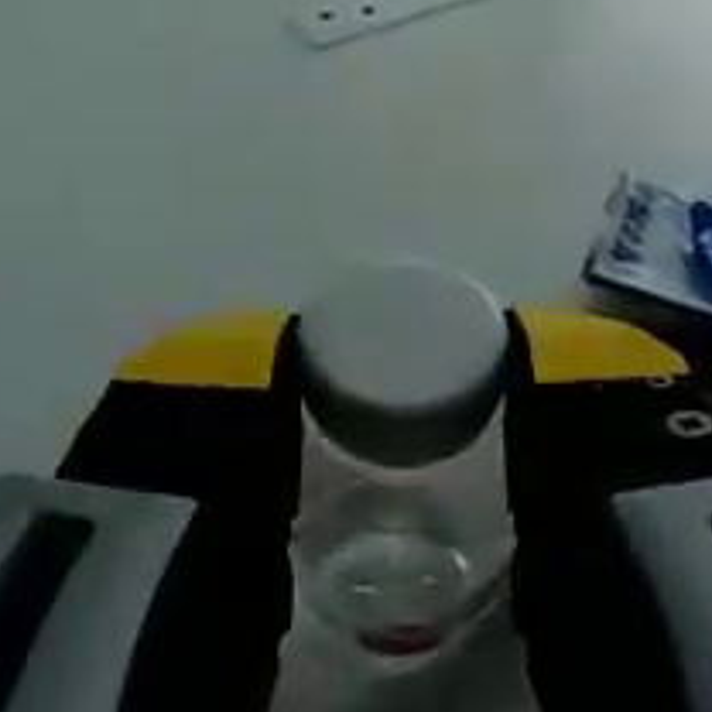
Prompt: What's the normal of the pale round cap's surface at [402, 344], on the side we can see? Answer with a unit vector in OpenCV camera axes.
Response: x=-0.10, y=-0.41, z=-0.90

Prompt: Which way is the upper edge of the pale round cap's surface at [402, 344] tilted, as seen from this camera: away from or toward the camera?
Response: Away from the camera

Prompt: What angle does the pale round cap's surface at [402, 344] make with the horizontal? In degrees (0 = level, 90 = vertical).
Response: 11°

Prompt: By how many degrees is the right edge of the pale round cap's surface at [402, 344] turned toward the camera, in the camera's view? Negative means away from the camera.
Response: 3

